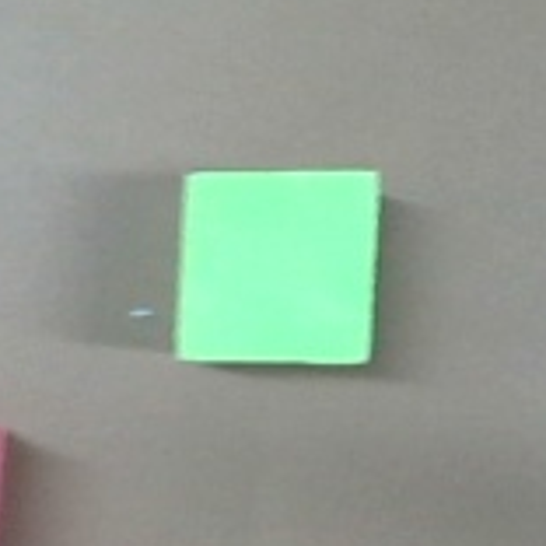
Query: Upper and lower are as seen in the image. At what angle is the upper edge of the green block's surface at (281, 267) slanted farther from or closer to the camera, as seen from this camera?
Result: 2° farther from the camera.
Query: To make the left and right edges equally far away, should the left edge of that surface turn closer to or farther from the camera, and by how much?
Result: Turn it 4° farther from the camera.
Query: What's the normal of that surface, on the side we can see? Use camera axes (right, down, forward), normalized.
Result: x=0.07, y=-0.02, z=-1.00
